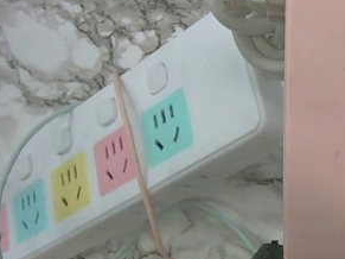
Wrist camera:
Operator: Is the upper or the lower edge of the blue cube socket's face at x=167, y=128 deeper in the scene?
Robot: the upper edge
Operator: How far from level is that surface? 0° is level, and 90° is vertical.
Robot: 16°
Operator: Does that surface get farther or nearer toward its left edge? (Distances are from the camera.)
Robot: farther
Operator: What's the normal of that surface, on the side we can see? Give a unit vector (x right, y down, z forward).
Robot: (-0.74, -0.16, -0.66)
